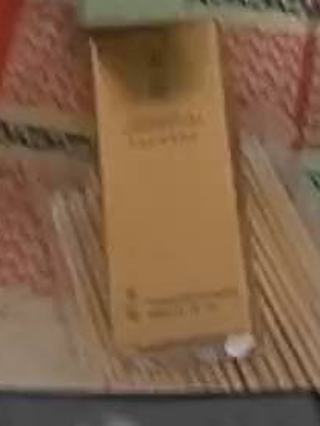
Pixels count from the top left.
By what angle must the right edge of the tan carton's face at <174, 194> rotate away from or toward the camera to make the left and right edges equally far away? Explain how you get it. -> Normal (right, down, forward): x=-0.12, y=-0.34, z=-0.93
Result: turn it away from the camera by 7 deg
